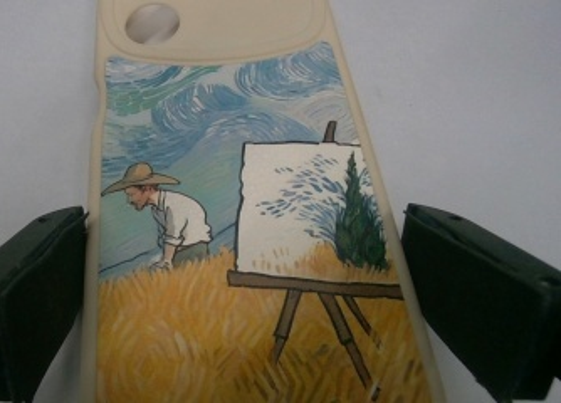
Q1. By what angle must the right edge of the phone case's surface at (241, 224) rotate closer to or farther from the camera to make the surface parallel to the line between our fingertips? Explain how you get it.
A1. Normal (right, down, forward): (0.14, -0.44, -0.89)
Line between the fingertips: (0.98, 0.00, 0.20)
Result: turn it farther from the camera by 2 degrees

